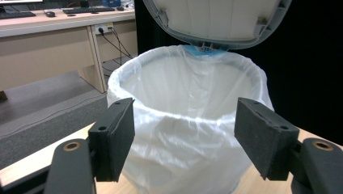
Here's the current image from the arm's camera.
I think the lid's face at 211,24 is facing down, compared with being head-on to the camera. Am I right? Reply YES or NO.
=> YES
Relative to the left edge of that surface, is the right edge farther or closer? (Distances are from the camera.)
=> Closer
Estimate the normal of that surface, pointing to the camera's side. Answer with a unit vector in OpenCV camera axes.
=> x=-0.34, y=0.88, z=-0.34
